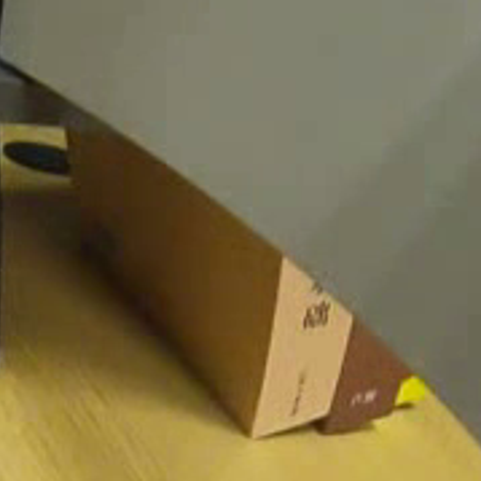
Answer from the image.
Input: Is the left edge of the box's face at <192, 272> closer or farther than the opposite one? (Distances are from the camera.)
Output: farther
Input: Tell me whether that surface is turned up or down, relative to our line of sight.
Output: down
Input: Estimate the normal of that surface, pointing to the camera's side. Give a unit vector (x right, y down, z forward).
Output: x=-0.82, y=0.09, z=-0.57
